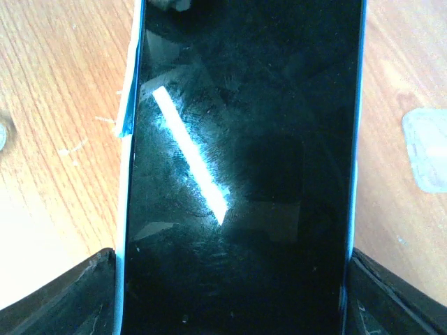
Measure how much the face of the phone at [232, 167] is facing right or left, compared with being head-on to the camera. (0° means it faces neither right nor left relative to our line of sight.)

2 degrees right

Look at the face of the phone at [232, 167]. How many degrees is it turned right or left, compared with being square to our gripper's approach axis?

1 degree right

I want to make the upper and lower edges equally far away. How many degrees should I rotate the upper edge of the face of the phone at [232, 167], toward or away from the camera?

0 degrees

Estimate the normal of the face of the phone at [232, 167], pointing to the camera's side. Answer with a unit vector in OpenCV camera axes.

[0.00, 0.00, -1.00]

